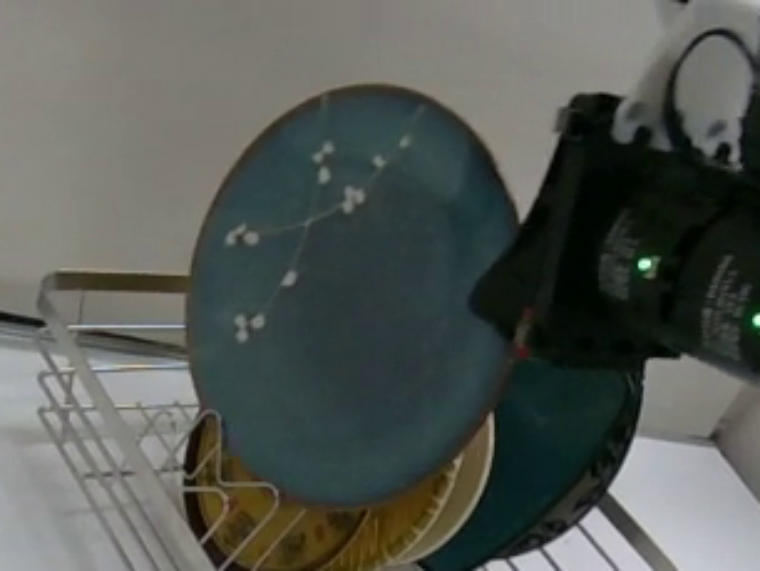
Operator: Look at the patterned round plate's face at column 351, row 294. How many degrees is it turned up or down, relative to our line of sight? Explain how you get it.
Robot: Normal (right, down, forward): [-0.42, -0.11, -0.90]
Result: 7° up
